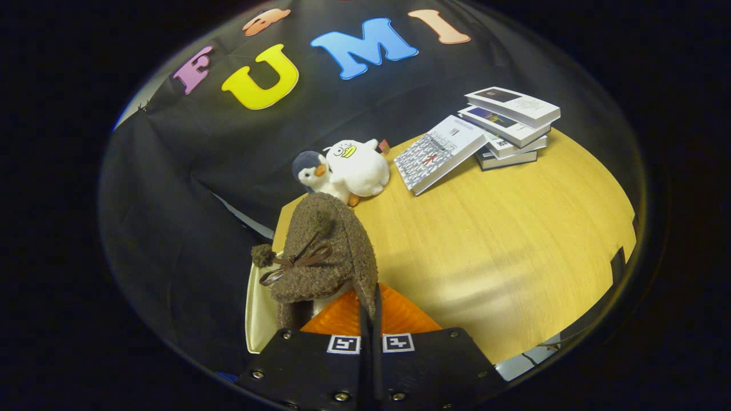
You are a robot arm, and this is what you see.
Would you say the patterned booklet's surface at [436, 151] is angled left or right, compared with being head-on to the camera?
left
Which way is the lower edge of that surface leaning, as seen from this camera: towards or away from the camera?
towards the camera
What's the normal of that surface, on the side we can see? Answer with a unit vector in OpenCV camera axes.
(-0.73, -0.44, -0.52)
